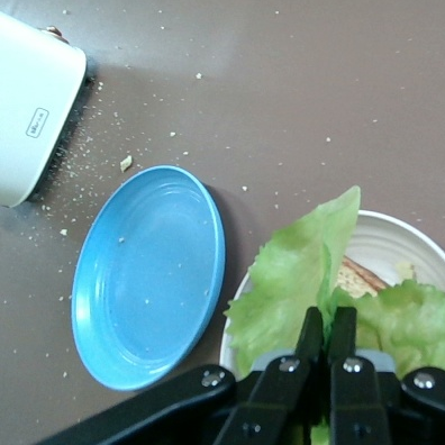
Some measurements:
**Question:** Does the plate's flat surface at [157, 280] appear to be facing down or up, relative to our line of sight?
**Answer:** Up.

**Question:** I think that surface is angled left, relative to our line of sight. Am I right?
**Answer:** Yes.

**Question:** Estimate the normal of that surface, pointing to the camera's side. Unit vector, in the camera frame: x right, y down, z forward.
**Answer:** (-0.71, -0.21, -0.67)

